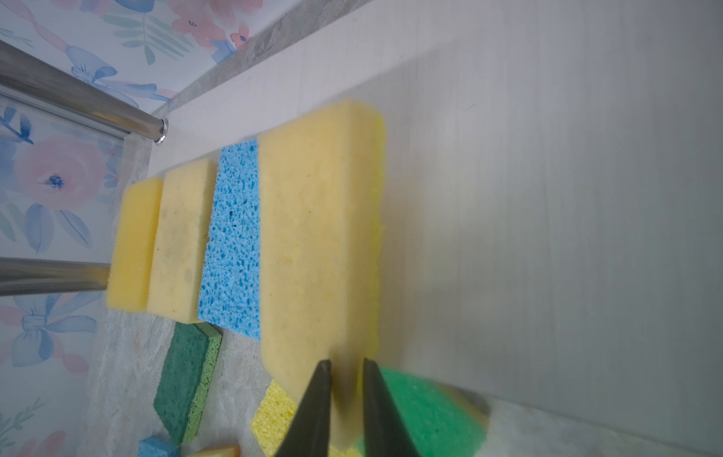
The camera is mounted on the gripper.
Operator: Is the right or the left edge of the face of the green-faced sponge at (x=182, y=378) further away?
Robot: Left
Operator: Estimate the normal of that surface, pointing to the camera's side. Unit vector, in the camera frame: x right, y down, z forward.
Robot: (-0.48, -0.14, -0.87)
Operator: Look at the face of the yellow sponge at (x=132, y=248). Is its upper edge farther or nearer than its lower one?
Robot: Farther
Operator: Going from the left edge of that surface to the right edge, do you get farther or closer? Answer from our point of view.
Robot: Closer
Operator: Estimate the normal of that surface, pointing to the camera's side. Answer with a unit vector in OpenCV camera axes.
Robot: (-0.42, -0.16, -0.89)
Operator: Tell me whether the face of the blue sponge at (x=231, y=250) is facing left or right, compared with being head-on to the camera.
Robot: Left
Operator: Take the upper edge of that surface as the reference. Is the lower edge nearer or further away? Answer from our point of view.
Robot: Nearer
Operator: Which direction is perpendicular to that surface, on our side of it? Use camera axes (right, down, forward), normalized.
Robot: (-0.48, -0.15, -0.87)
